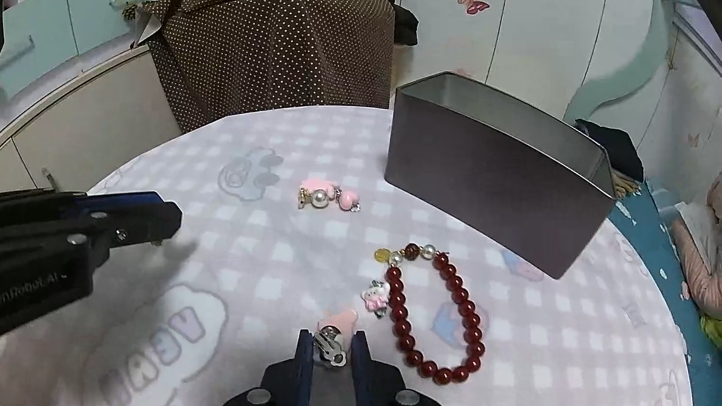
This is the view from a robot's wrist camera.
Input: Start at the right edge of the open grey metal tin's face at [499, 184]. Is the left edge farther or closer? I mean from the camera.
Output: Farther
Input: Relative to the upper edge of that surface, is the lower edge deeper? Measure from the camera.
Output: Yes
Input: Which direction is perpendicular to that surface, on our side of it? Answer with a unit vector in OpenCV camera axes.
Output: x=-0.58, y=0.49, z=-0.65
